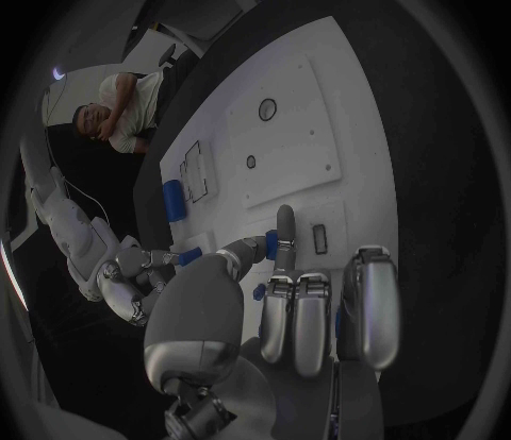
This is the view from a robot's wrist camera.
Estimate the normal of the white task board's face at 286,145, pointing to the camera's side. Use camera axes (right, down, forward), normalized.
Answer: x=-0.55, y=0.10, z=-0.83
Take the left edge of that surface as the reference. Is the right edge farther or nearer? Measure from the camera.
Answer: Nearer
